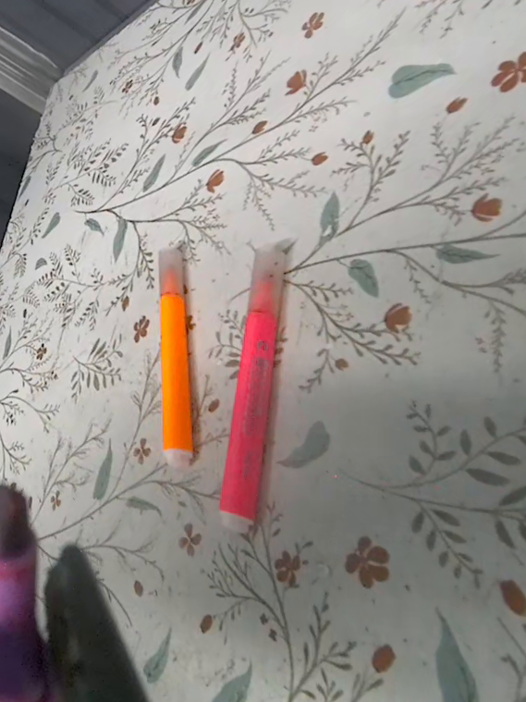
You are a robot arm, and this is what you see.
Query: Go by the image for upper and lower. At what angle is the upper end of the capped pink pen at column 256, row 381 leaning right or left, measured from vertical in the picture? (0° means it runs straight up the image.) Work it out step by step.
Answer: Ends: upper column 273, row 245; lower column 238, row 526
Result: 7 deg right
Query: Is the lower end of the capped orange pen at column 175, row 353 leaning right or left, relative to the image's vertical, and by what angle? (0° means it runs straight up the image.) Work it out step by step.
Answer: Ends: lower column 180, row 465; upper column 170, row 248
Result: 3 deg right
